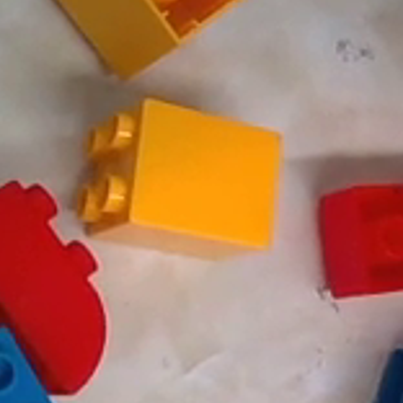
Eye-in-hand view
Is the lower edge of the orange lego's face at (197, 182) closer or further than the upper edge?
Closer
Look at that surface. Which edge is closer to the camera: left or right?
The left edge
